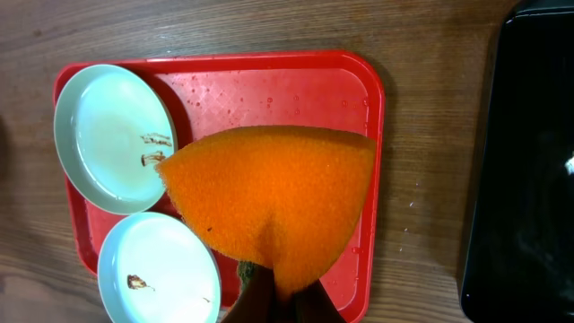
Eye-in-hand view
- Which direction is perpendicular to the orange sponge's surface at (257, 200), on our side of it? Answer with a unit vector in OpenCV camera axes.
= x=-0.17, y=0.01, z=-0.99
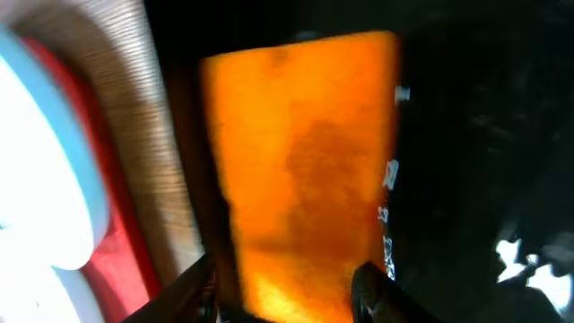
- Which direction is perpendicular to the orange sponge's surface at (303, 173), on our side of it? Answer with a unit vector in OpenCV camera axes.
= x=-0.28, y=0.25, z=-0.93
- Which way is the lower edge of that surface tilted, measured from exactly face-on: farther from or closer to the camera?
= Farther
